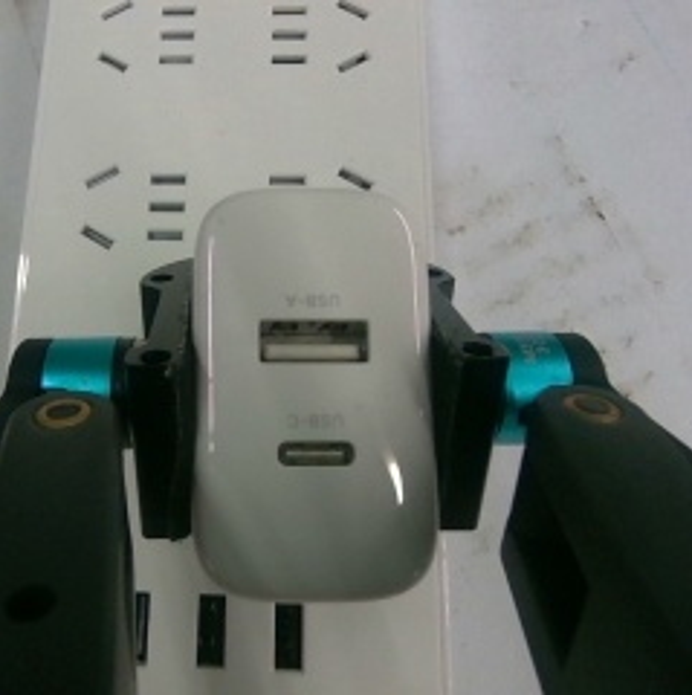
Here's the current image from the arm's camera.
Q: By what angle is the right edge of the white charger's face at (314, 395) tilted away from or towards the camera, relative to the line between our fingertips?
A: 1° towards
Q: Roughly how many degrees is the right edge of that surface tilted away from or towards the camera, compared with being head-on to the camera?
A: 6° away
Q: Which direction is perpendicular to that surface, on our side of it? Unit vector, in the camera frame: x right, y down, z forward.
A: [0.16, -0.19, -0.97]
